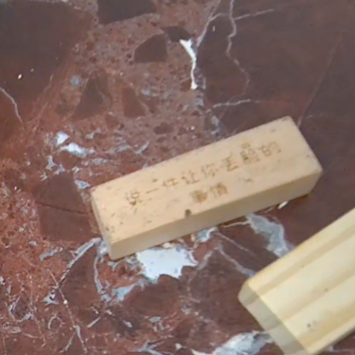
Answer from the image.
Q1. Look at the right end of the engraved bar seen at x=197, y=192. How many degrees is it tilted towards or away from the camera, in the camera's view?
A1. away by 18 deg

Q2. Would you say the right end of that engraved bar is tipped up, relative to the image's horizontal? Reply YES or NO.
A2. YES

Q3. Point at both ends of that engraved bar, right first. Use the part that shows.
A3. x=315, y=147 and x=97, y=229

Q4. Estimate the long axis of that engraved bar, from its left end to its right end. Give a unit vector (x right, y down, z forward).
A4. [0.91, -0.31, 0.28]

